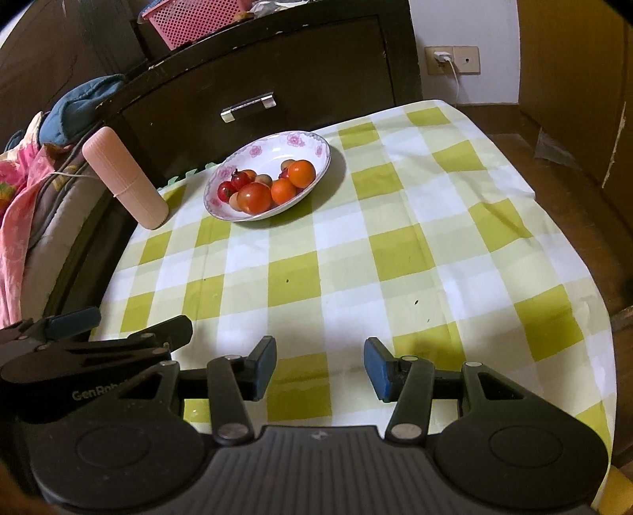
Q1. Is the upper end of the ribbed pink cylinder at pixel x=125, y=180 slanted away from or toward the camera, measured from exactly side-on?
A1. Toward the camera.

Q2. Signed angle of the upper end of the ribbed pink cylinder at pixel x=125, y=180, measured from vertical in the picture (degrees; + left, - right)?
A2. 37

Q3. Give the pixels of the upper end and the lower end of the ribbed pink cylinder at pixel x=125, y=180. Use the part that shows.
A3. x=92, y=135 and x=160, y=224

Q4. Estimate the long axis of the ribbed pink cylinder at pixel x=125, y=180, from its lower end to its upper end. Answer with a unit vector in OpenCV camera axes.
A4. [-0.24, -0.60, -0.77]

